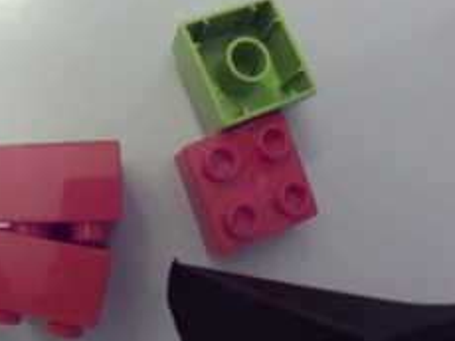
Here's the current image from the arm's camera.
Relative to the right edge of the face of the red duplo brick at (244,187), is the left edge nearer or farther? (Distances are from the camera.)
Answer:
Nearer
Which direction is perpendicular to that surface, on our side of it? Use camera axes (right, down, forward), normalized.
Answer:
(0.27, -0.09, -0.96)
